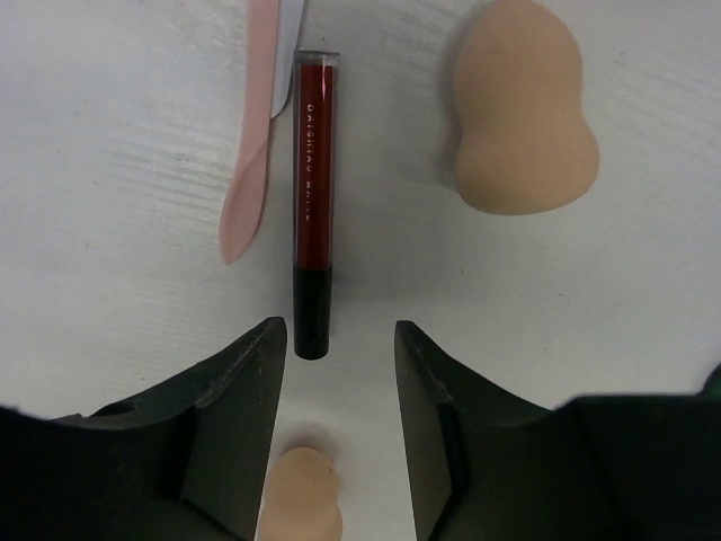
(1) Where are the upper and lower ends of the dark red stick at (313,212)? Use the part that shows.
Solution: (316,51) and (311,360)
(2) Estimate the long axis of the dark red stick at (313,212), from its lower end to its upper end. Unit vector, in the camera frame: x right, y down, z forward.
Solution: x=0.06, y=-0.90, z=-0.42
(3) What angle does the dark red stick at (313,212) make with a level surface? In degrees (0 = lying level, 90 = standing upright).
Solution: 3 deg
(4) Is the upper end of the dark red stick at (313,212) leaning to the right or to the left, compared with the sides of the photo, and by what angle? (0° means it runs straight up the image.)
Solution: right by 1 deg
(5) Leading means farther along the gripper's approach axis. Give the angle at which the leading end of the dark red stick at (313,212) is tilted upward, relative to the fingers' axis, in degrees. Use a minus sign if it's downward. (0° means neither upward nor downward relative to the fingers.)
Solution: 65
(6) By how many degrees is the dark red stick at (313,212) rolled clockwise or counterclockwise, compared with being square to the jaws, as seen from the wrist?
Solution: CW by 3 deg
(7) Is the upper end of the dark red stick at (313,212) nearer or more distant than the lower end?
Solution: nearer
